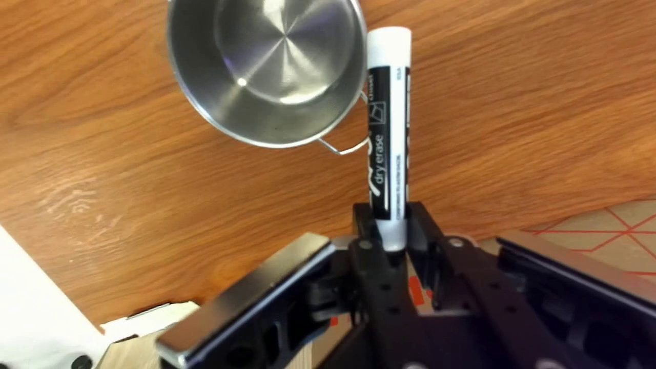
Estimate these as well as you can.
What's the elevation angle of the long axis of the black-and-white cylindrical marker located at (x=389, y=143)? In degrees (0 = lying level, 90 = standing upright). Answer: 14 degrees
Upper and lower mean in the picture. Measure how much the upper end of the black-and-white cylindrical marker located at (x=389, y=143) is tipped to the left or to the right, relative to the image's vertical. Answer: to the right by 1 degree
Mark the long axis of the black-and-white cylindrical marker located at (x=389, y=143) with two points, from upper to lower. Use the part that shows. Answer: (x=392, y=26) and (x=386, y=251)
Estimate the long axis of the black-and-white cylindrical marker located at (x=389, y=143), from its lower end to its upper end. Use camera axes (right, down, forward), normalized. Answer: (-0.01, -0.98, -0.22)
